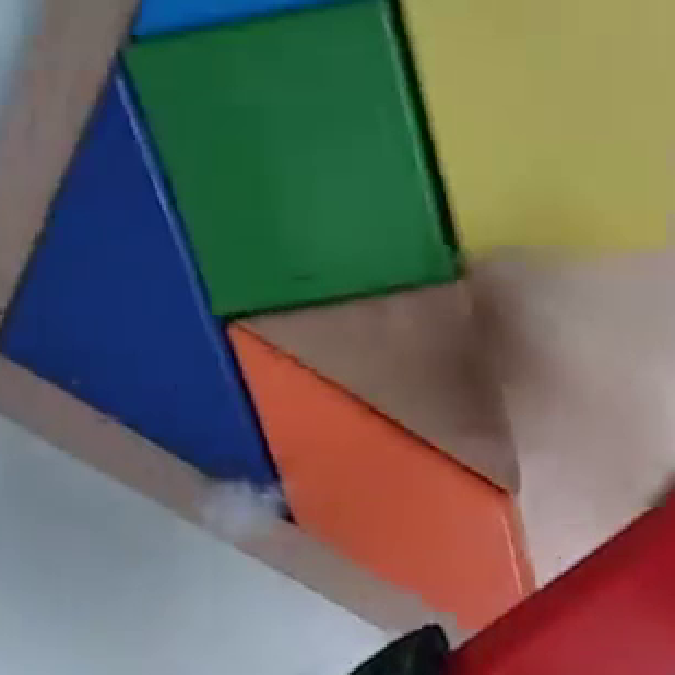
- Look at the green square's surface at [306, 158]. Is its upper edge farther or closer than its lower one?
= closer
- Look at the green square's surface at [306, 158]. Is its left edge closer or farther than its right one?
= farther
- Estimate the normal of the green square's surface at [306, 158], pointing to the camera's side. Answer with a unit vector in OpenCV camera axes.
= (-0.24, 0.35, -0.90)
